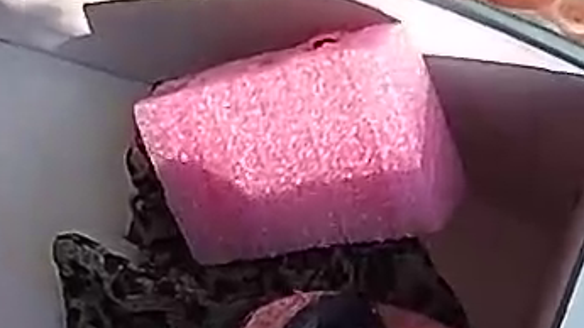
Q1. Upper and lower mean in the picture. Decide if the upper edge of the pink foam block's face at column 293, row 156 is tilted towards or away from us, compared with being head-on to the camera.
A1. Towards.

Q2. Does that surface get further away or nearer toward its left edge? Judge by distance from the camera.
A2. Further away.

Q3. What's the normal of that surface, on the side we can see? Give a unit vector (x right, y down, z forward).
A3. (-0.40, 0.34, -0.85)

